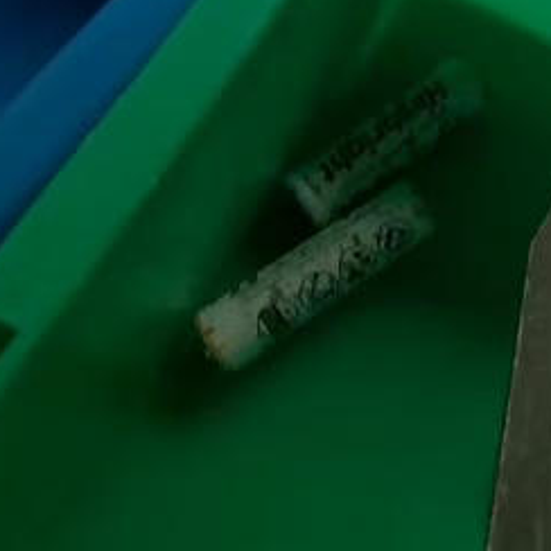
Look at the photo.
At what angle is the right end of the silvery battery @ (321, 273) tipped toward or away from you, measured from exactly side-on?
10° away from me
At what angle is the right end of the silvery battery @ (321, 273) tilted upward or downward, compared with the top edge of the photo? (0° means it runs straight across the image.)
34° upward
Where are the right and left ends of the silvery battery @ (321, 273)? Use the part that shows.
(423, 203) and (206, 350)
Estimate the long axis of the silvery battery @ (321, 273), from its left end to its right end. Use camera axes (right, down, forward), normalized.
x=0.83, y=-0.54, z=0.14
